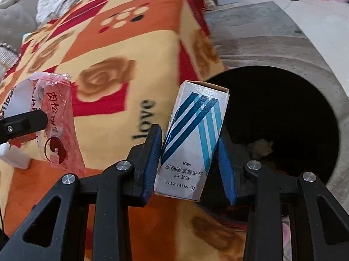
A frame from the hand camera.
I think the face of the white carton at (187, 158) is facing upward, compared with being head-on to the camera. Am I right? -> no
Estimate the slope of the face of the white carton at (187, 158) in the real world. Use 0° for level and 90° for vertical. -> 35 degrees
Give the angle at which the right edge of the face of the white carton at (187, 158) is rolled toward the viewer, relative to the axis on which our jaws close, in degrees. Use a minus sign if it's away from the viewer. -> 1
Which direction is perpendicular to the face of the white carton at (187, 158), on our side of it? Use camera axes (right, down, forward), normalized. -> x=-0.06, y=0.07, z=-1.00
